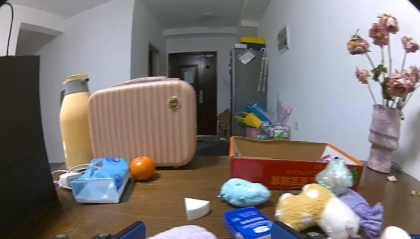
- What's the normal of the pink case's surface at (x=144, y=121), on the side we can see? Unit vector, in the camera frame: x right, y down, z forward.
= [0.03, 0.10, -0.99]
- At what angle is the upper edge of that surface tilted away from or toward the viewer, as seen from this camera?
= 7 degrees toward.
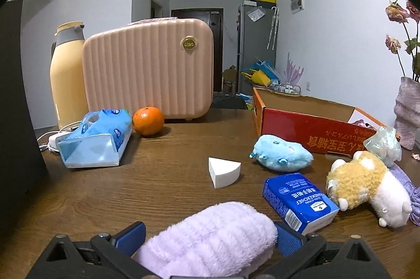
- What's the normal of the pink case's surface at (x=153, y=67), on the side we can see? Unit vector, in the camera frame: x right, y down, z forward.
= [0.02, 0.41, -0.91]
